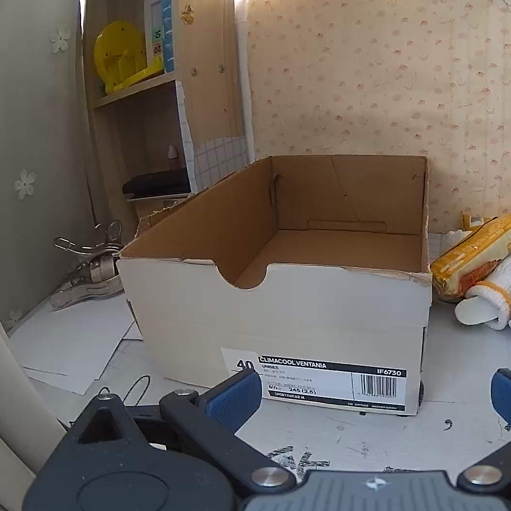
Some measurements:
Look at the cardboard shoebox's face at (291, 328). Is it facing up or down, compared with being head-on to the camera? down
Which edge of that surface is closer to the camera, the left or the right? right
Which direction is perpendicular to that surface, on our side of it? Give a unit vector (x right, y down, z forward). [-0.40, 0.44, -0.80]
